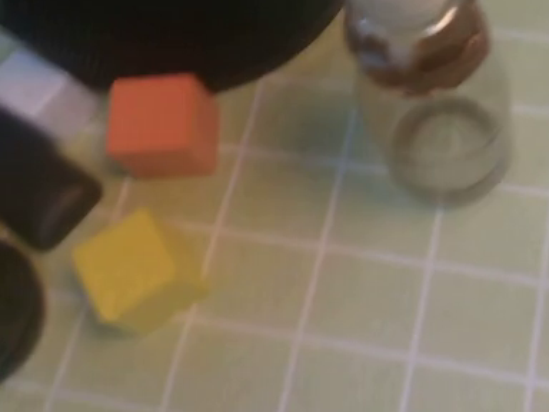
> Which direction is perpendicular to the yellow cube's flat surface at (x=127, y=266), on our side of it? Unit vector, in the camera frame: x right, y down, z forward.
(-0.28, -0.26, -0.92)
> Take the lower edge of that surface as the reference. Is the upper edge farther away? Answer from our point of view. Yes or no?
Yes
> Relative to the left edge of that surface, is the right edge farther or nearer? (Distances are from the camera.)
Nearer
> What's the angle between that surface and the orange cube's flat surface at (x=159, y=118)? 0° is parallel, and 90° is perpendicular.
3 degrees
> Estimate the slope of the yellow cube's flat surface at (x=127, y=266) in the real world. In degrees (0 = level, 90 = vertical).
4 degrees
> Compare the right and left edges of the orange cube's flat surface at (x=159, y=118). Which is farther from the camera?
Left
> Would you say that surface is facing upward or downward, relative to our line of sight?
Up
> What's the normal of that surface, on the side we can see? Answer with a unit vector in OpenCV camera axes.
(-0.23, -0.29, -0.93)
